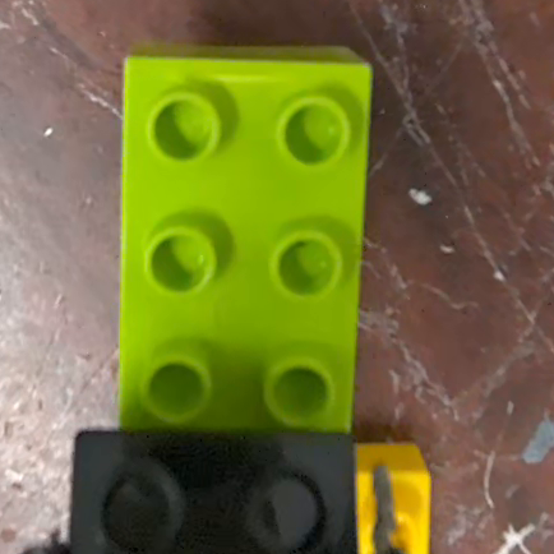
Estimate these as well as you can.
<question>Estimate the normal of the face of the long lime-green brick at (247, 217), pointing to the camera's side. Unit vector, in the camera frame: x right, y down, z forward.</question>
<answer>x=0.08, y=0.32, z=-0.94</answer>
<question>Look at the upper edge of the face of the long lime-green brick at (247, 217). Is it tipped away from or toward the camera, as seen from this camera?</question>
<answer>Toward the camera</answer>
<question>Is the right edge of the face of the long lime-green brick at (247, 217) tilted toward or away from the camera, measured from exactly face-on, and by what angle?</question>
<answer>Away from the camera by 3°</answer>
